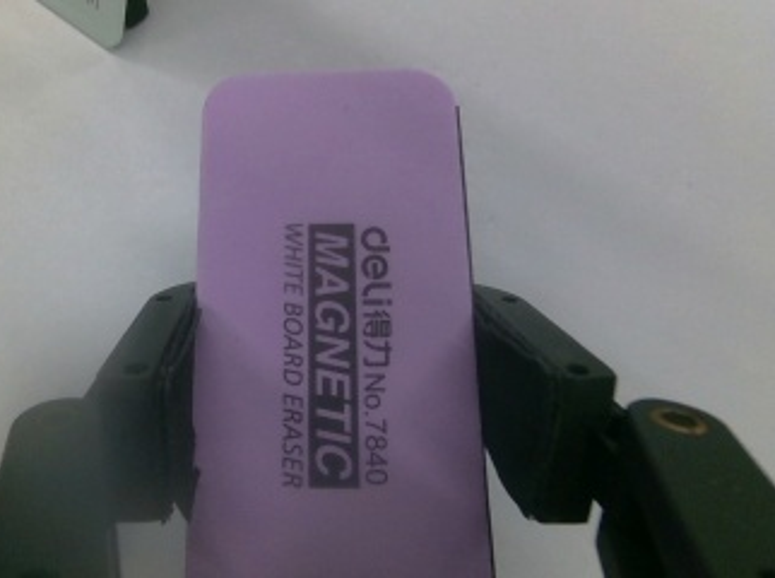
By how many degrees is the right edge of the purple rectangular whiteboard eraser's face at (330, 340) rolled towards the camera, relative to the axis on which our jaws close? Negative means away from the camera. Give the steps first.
Normal (right, down, forward): (0.12, -0.18, -0.98)
Line between the fingertips: (0.98, 0.01, 0.20)
Result: 5
